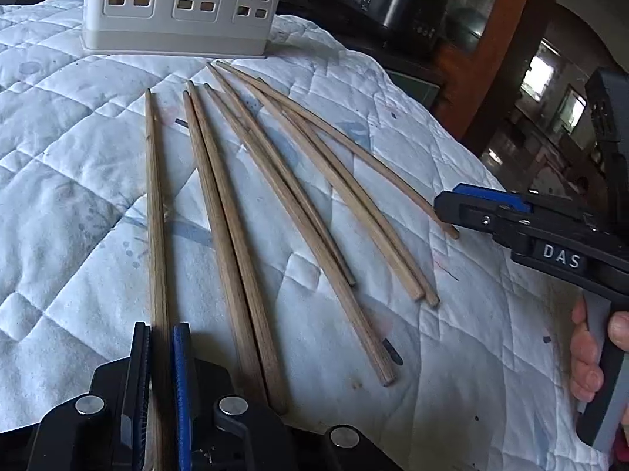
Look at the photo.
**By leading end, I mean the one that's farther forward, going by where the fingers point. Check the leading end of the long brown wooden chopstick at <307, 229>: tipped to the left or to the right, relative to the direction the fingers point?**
Left.

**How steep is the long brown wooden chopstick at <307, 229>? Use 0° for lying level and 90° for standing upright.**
0 degrees.

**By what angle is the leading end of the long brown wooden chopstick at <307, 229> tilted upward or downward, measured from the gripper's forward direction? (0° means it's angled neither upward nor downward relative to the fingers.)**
Up by 36 degrees.

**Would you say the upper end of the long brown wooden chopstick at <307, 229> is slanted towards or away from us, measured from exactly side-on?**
Away.

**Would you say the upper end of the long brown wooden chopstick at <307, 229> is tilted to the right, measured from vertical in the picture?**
No.

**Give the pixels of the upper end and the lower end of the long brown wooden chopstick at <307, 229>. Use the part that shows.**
<206, 84> and <389, 384>

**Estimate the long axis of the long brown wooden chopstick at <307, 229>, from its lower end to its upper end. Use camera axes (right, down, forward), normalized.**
[-0.48, -0.75, 0.46]

